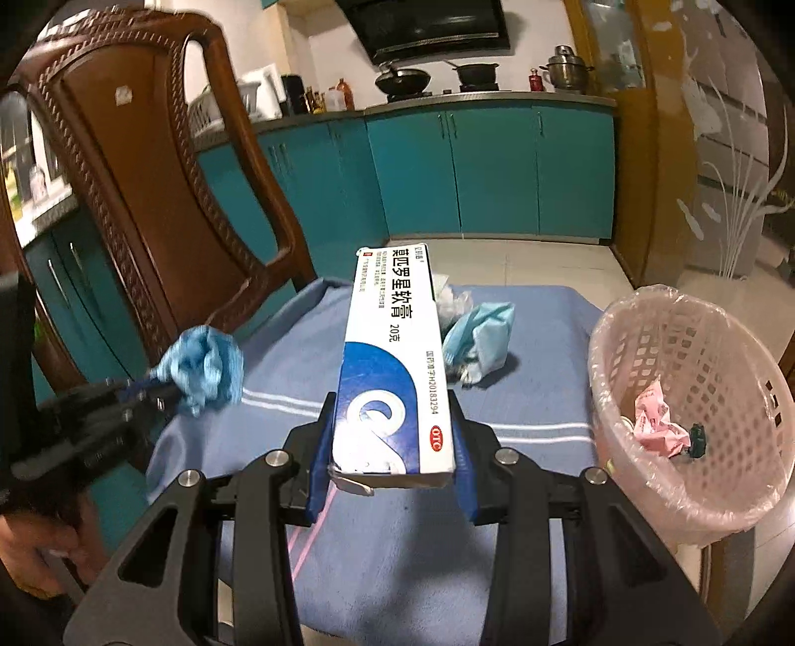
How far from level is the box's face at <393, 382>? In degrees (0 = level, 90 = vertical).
15 degrees
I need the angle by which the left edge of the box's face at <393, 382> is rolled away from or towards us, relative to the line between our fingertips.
3 degrees away
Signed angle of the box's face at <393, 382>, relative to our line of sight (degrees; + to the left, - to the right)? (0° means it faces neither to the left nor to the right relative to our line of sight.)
3
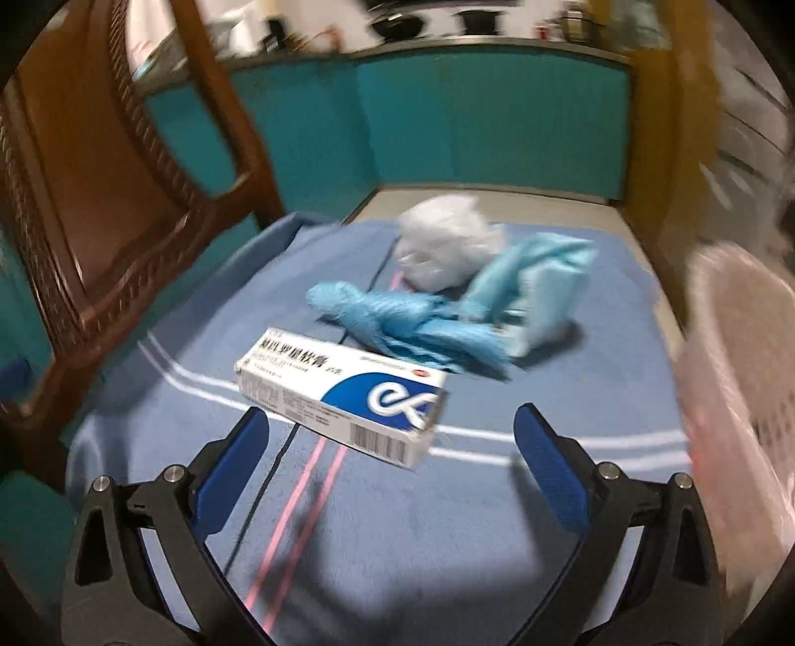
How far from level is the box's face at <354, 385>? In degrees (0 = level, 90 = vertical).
1 degree
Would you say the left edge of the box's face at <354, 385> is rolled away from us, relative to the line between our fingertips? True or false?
true
